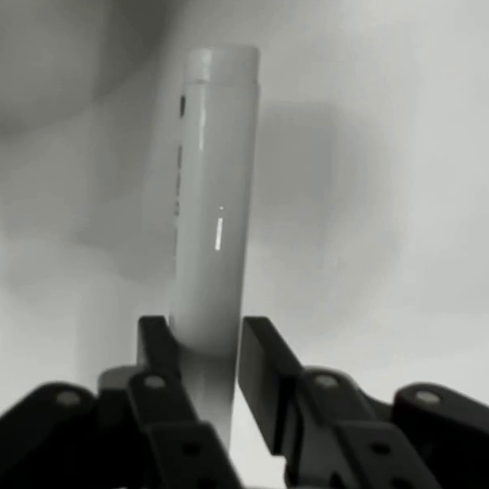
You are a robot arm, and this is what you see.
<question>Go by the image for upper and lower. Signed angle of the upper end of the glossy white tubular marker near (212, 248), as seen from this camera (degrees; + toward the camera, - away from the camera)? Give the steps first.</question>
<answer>Ends: upper (224, 46); lower (200, 441)
Axis, lower to upper (right, down, forward): [0.06, -0.99, -0.12]
Result: 8</answer>
